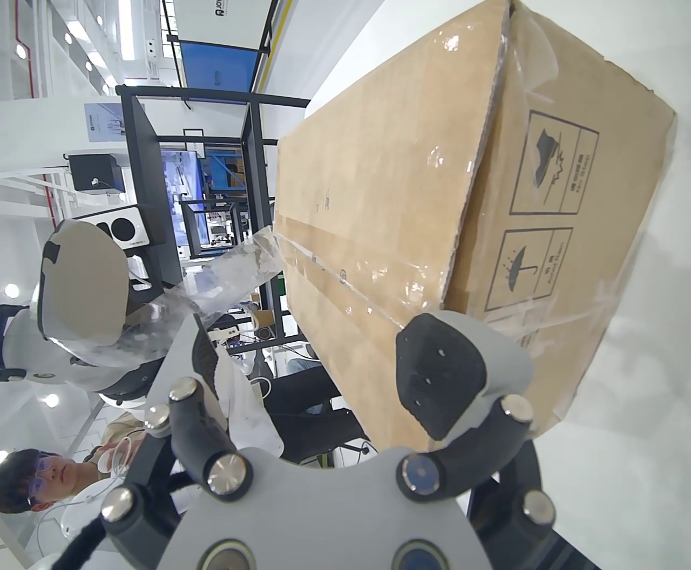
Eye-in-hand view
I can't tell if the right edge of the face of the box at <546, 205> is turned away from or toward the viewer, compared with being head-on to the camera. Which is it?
Away.
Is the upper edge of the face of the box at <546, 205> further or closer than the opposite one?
Closer.
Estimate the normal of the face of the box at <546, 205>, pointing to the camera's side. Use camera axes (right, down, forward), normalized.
(0.40, 0.37, -0.84)
